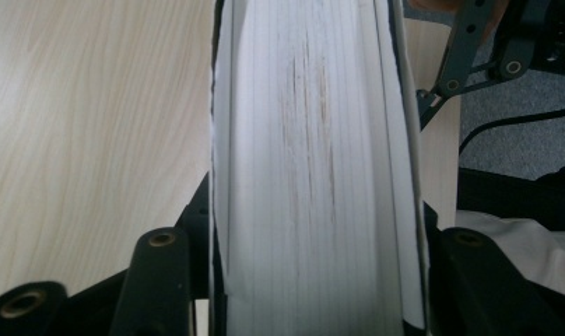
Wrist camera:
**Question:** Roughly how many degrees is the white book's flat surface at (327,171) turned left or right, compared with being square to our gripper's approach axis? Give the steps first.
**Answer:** Normal (right, down, forward): x=0.03, y=-0.13, z=-0.99
Fingers: x=-0.04, y=-0.30, z=0.95
Result: 1 degree left

